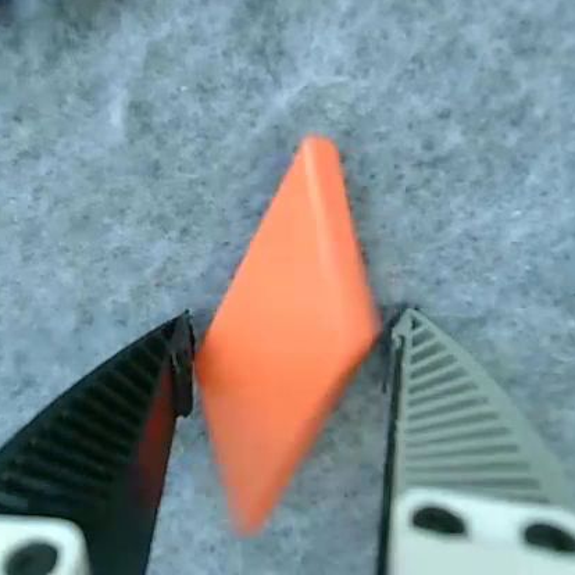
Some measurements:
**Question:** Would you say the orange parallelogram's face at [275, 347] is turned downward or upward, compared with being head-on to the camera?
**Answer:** down

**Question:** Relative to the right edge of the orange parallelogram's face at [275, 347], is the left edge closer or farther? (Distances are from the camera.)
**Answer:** farther

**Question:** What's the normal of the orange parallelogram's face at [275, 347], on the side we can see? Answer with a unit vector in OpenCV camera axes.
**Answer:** x=-0.53, y=0.17, z=-0.83

